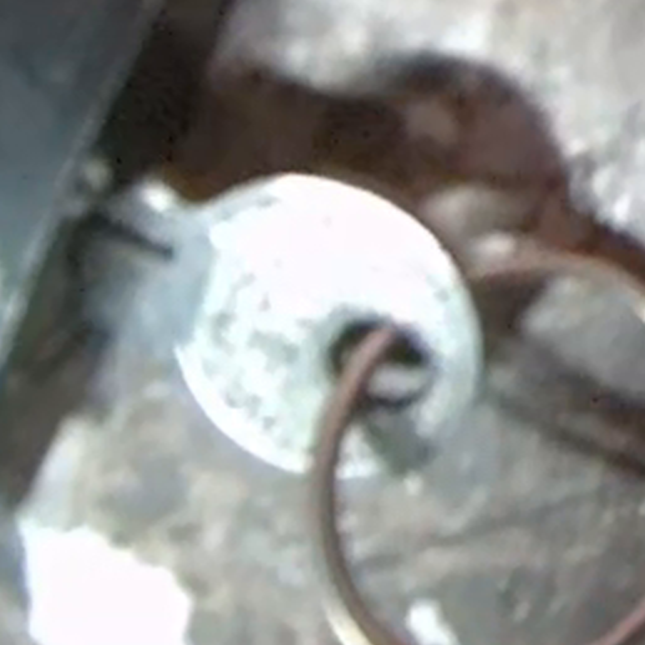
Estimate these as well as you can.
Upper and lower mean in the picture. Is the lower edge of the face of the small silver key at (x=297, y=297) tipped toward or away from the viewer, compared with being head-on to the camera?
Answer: Away.
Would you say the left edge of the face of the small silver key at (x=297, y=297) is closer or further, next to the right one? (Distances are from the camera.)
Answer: Further.
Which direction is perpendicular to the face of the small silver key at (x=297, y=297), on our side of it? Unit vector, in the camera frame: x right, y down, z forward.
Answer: [-0.38, 0.50, -0.78]
